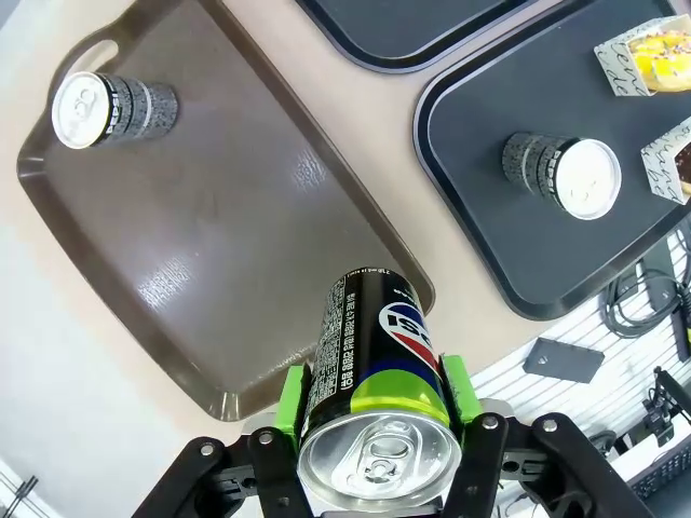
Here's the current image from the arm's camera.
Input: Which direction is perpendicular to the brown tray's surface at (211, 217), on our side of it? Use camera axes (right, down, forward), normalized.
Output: (-0.03, 0.36, -0.93)
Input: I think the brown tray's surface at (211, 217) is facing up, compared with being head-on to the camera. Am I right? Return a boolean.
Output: False
